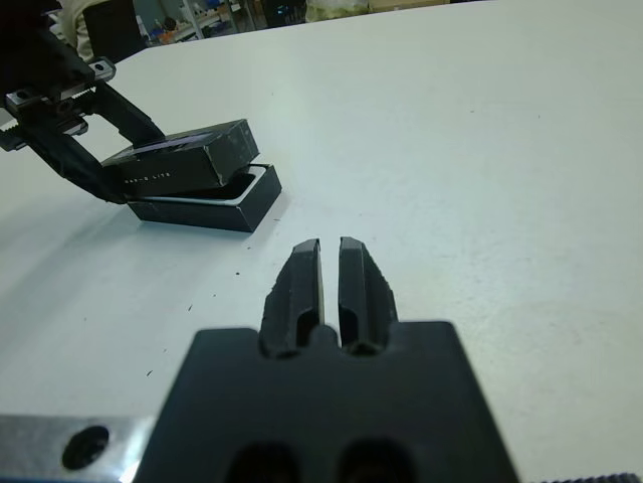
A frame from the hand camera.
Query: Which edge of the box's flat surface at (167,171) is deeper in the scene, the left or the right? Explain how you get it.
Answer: Normal (right, down, forward): [-0.34, 0.47, -0.81]
Result: left
